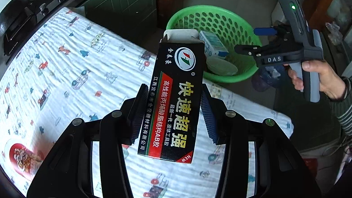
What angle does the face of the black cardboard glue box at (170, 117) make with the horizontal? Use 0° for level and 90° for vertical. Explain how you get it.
Normal (right, down, forward): (0.00, -0.30, -0.95)
Up: (0.06, -0.31, -0.95)
Result: 3 degrees

